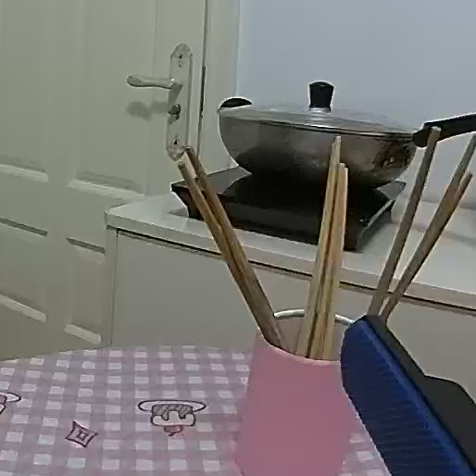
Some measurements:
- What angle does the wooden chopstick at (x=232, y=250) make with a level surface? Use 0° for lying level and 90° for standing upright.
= 59 degrees.
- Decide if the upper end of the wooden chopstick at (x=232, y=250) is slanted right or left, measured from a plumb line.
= Left.
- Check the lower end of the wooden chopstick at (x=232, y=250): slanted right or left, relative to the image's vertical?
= Right.
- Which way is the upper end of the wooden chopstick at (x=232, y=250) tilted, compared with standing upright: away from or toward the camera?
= Toward.
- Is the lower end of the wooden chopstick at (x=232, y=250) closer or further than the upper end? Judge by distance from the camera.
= Further.
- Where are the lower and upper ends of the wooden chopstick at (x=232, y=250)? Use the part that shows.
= (x=279, y=348) and (x=183, y=151)
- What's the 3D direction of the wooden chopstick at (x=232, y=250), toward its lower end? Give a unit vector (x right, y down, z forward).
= x=0.40, y=0.82, z=0.41
